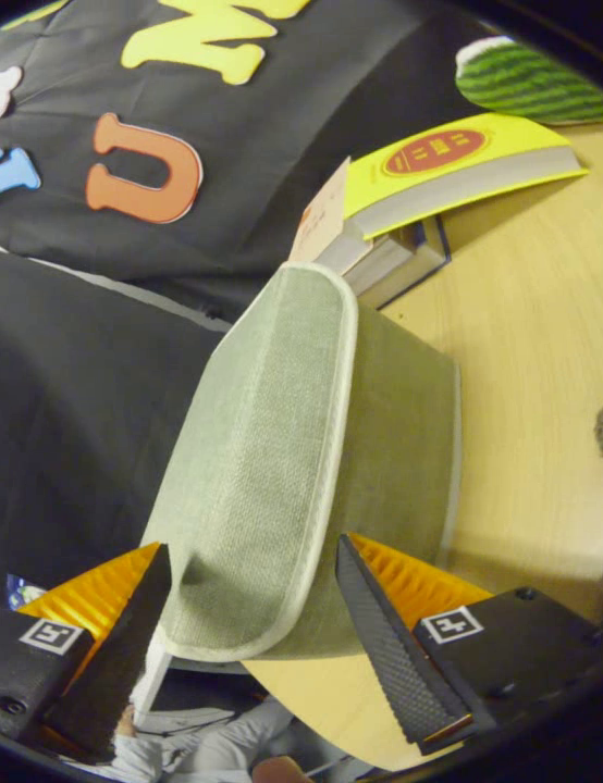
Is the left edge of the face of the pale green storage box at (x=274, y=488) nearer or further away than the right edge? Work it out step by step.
Normal (right, down, forward): x=0.23, y=-0.39, z=-0.89
Result: Nearer
